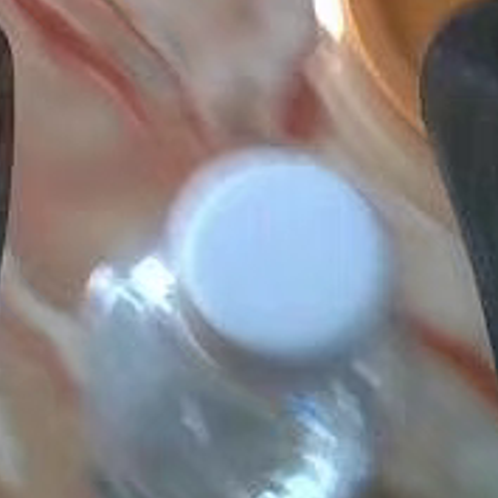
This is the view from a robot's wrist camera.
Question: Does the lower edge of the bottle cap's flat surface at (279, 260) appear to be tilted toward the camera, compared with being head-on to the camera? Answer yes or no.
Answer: Yes.

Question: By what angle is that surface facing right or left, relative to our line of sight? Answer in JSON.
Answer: {"direction": "right", "degrees": 7}

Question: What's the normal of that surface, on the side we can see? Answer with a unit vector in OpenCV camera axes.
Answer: [0.09, -0.35, -0.93]

